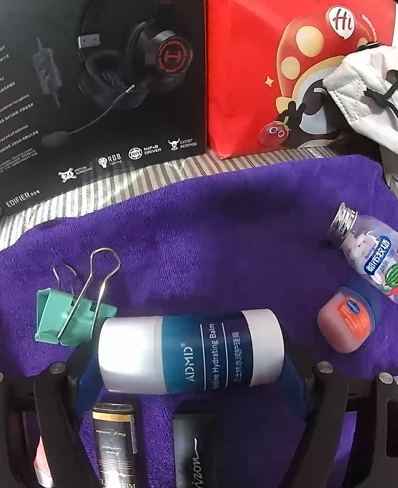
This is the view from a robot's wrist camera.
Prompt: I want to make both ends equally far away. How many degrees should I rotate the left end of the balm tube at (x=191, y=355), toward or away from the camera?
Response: turn it 3 deg away from the camera

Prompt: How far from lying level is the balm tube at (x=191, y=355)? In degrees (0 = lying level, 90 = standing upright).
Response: 4 deg

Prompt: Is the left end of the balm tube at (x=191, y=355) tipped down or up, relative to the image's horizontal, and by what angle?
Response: 3 deg down

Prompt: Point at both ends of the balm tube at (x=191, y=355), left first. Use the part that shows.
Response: (x=98, y=355) and (x=283, y=345)

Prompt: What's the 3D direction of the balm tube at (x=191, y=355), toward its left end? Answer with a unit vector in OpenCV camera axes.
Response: x=-0.99, y=0.03, z=-0.10

